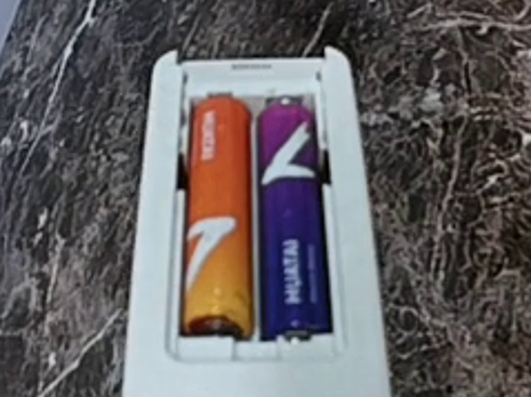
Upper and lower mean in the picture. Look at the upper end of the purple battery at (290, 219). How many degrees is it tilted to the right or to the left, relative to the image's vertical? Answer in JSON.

{"direction": "left", "degrees": 2}

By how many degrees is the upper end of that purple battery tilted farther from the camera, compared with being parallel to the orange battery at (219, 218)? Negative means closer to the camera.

0

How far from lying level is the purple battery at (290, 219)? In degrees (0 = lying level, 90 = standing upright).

7°

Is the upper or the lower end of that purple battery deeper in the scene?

Upper

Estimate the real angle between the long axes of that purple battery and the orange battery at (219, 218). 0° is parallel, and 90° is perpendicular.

0°

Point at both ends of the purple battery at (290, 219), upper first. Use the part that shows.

(285, 101) and (295, 336)

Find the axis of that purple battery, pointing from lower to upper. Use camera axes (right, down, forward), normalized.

(-0.01, -0.78, 0.63)

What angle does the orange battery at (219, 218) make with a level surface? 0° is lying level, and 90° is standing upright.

7°

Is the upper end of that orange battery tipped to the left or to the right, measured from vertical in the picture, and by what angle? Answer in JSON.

{"direction": "right", "degrees": 1}

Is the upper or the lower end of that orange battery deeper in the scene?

Upper

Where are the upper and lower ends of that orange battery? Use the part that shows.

(222, 98) and (216, 337)

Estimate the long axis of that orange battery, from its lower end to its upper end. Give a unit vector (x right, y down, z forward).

(-0.02, -0.78, 0.63)

